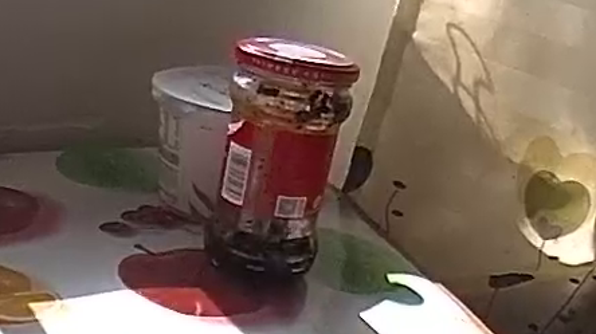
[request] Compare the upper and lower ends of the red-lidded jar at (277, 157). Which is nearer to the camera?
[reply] The upper end.
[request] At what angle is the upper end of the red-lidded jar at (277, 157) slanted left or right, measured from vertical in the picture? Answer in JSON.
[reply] {"direction": "right", "degrees": 10}
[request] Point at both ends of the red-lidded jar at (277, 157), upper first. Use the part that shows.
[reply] (297, 40) and (257, 275)
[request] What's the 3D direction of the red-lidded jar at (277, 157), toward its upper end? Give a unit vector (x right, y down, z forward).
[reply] x=0.17, y=-0.94, z=-0.30
